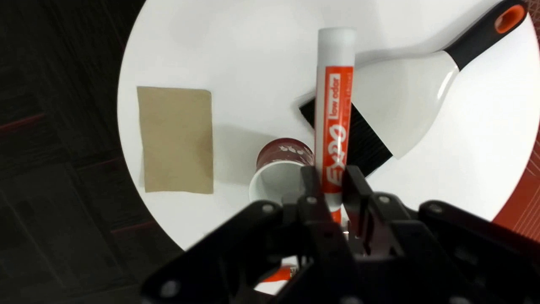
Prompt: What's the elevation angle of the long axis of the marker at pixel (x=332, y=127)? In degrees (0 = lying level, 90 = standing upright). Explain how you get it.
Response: Ends: lower (x=328, y=222); upper (x=337, y=28)
Axis, upper to lower (right, down, forward): (0.02, 0.95, 0.32)
Up: (-0.06, 0.37, -0.93)
Result: 3 degrees

